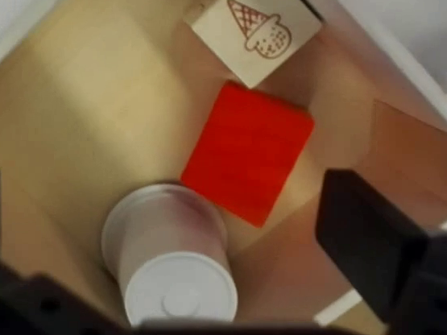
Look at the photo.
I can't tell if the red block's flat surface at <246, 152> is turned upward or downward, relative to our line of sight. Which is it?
Down.
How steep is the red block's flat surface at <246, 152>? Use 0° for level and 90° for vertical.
13°.
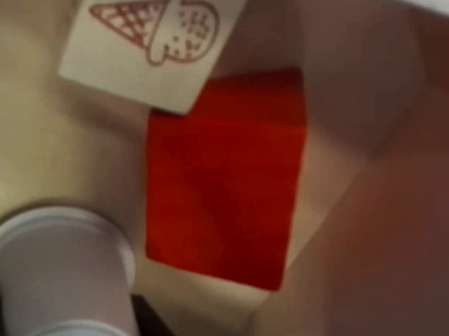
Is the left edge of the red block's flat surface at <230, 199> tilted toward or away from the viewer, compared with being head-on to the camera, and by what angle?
Toward by 2°.
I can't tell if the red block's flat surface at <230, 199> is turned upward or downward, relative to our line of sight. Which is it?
Down.
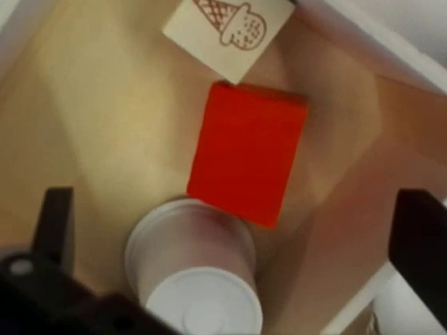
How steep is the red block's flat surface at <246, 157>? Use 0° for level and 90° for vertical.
6°.
